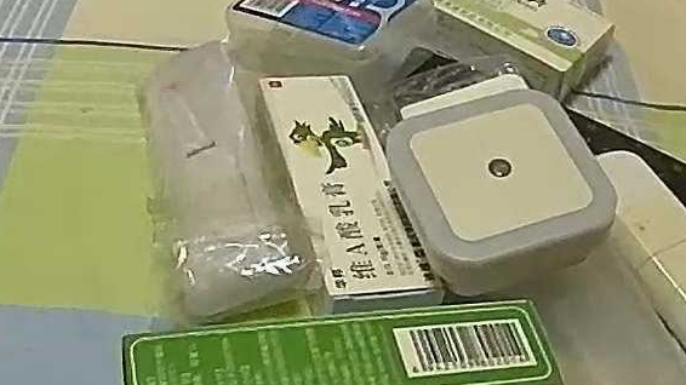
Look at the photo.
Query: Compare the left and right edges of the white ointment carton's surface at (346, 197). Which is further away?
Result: the right edge
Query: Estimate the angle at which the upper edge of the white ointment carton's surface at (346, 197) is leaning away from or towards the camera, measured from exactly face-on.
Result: away from the camera by 50 deg
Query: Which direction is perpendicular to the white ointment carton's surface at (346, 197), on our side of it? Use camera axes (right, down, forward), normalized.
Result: (0.13, -0.76, -0.64)
